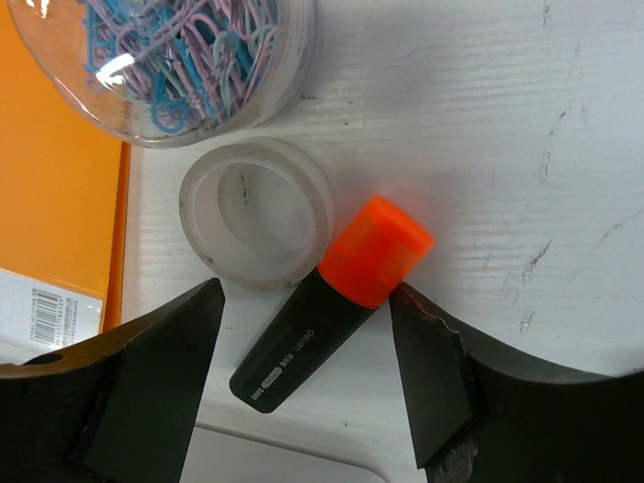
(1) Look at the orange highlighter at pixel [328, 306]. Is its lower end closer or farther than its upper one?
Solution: Farther
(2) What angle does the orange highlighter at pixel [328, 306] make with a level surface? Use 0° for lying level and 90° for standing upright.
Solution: 1°
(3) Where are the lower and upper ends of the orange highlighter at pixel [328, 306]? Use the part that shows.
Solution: [244, 404] and [407, 214]
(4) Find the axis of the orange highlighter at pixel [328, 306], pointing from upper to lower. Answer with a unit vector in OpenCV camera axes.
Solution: (-0.56, 0.73, 0.38)
